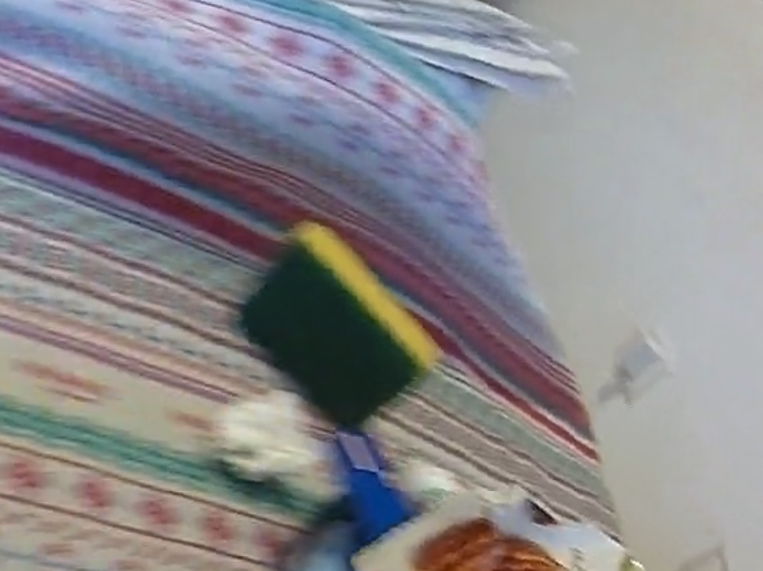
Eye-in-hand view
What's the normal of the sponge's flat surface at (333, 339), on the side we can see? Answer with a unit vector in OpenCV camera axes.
(-0.19, 0.35, -0.92)
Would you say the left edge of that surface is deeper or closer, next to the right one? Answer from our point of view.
Deeper
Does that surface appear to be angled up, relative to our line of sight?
No
